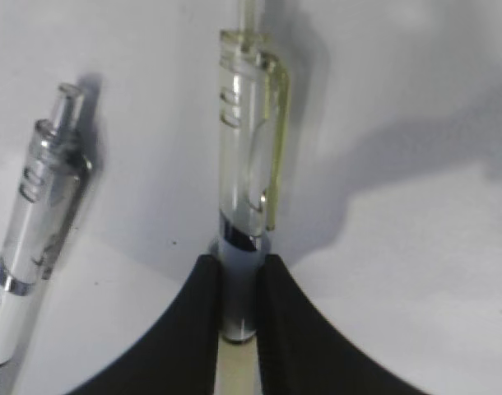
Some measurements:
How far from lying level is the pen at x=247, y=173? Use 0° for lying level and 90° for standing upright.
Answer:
6 degrees
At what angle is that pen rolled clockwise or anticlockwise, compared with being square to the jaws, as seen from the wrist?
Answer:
3 degrees clockwise
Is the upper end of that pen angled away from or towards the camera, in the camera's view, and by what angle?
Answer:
20 degrees towards
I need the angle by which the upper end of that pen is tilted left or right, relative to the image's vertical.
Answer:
4 degrees right
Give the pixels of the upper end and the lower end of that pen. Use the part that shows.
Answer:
x=258, y=0 and x=236, y=342
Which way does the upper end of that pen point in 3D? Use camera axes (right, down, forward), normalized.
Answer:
[0.07, -0.93, -0.35]
